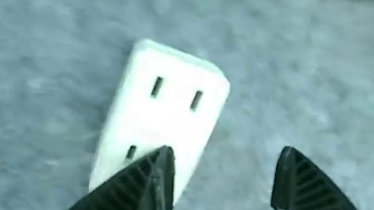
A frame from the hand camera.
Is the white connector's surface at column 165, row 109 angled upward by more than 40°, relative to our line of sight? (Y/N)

N

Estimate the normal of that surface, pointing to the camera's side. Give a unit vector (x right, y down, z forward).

[0.03, 0.42, -0.91]

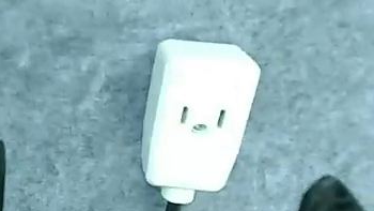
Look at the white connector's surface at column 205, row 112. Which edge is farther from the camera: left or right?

right

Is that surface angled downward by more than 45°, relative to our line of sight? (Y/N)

N

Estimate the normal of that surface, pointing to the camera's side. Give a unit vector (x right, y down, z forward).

[0.17, 0.45, -0.88]

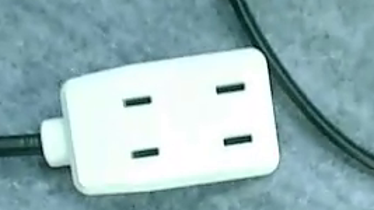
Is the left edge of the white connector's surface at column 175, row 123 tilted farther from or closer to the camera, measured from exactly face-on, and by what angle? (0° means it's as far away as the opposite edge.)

farther by 7°

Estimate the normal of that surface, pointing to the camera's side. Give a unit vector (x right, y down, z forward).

[-0.10, -0.02, -0.99]

